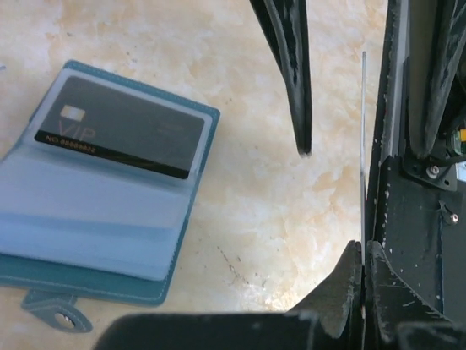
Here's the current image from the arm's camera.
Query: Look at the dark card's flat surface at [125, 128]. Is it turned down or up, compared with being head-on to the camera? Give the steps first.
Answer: Normal (right, down, forward): [0.20, -0.48, -0.85]
Result: Up
